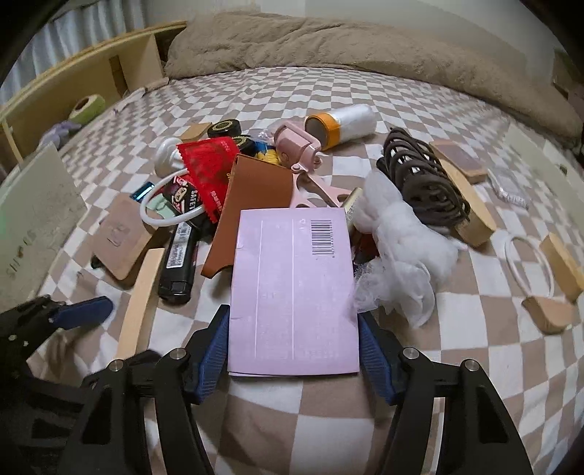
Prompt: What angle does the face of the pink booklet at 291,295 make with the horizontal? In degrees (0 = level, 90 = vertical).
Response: 9°

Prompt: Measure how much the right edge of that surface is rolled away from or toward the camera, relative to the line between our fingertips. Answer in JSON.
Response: {"direction": "toward", "degrees": 2}

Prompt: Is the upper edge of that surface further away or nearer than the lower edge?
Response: further away

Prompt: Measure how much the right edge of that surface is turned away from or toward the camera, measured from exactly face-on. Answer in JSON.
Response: {"direction": "toward", "degrees": 3}

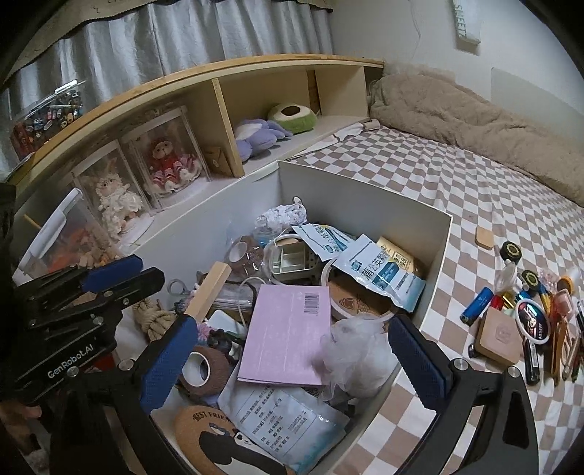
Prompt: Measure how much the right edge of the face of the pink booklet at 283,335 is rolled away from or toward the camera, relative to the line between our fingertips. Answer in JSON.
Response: {"direction": "toward", "degrees": 4}

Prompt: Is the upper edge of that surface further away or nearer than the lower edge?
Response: further away

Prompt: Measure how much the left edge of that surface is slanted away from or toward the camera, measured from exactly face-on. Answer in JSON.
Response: {"direction": "away", "degrees": 7}

